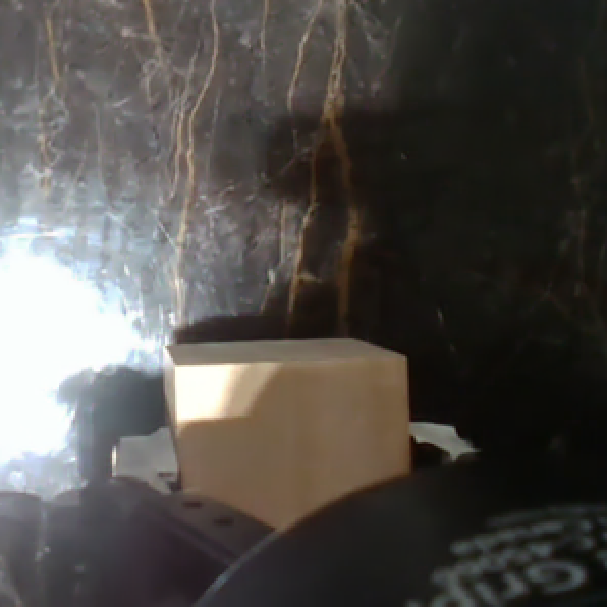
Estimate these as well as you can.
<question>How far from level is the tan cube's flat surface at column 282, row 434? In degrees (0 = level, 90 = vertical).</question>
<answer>2 deg.</answer>
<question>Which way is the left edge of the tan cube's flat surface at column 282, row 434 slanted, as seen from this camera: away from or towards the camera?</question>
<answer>Towards.</answer>
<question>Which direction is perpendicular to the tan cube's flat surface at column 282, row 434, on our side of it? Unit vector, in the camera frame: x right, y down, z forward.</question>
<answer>x=0.21, y=0.03, z=-0.98</answer>
